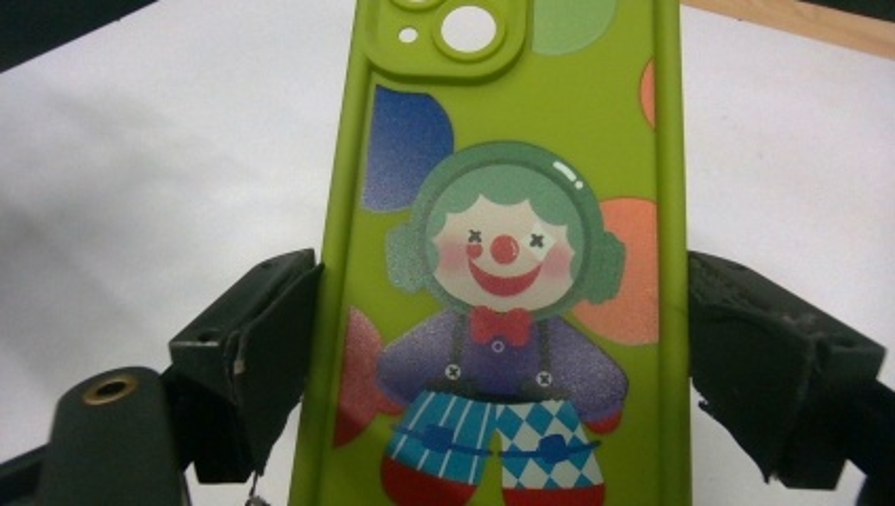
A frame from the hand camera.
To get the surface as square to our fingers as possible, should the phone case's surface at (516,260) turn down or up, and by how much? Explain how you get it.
Normal (right, down, forward): x=-0.10, y=-0.19, z=-0.98
Fingers: x=-0.01, y=-0.31, z=0.95
Result: turn it down by 29 deg
